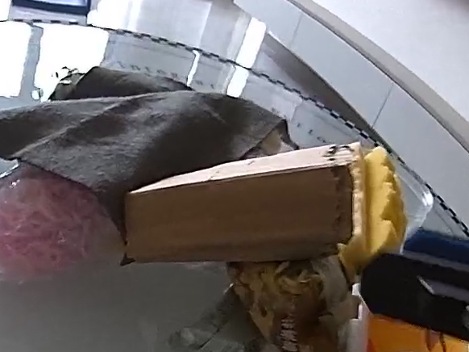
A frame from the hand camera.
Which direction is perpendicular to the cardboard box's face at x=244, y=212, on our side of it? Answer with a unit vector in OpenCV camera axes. x=-0.46, y=-0.02, z=-0.89
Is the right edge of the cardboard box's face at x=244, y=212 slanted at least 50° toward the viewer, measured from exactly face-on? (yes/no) no
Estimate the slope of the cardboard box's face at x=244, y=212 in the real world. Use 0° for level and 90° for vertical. 77°
